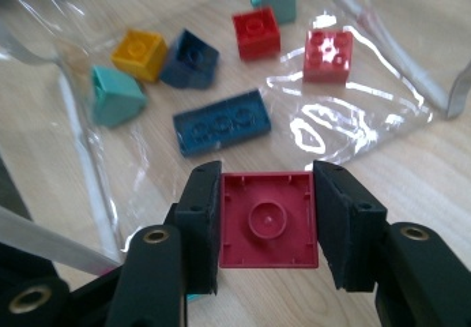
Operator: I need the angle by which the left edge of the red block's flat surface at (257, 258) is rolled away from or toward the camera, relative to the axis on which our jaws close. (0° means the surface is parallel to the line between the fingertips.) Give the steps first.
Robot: Normal (right, down, forward): x=-0.08, y=-0.28, z=-0.96
Line between the fingertips: x=1.00, y=0.01, z=-0.01
Result: Away from the camera by 4 deg.
